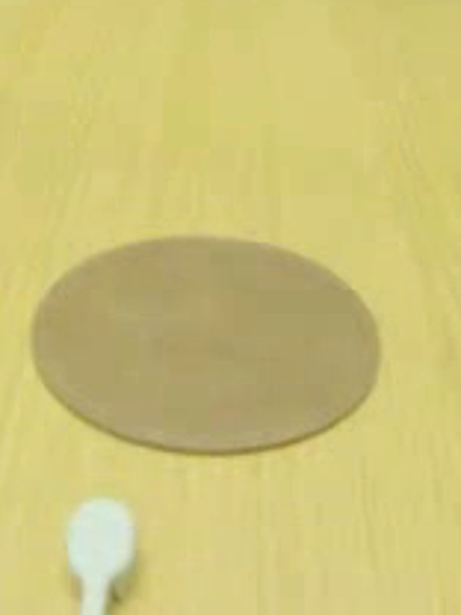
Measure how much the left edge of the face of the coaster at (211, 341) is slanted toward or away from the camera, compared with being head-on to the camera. 5° toward
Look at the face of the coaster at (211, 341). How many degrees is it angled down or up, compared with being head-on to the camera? 50° up
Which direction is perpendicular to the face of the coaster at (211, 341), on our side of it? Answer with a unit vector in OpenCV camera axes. (0.07, -0.79, -0.61)
